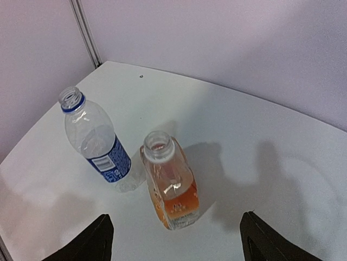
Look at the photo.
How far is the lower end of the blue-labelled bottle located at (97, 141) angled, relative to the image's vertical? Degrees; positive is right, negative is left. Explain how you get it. Ends: lower (133, 190); upper (65, 89)
Result: 34
